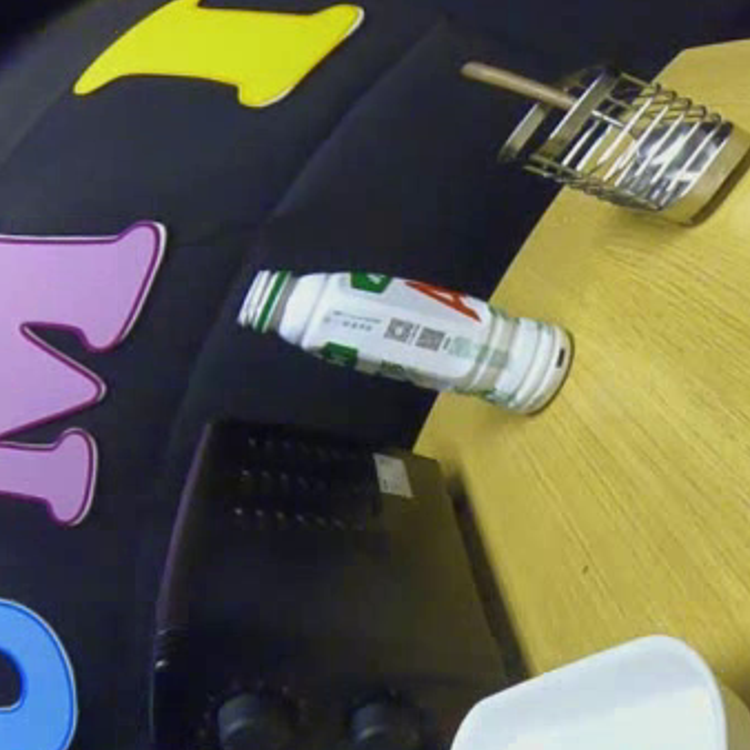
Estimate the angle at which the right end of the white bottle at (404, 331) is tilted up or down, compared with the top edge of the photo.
15° down
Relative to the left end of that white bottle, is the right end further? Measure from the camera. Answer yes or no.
yes
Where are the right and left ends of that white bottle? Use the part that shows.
(565, 379) and (245, 294)
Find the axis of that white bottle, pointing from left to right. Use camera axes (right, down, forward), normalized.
[0.94, 0.31, 0.12]
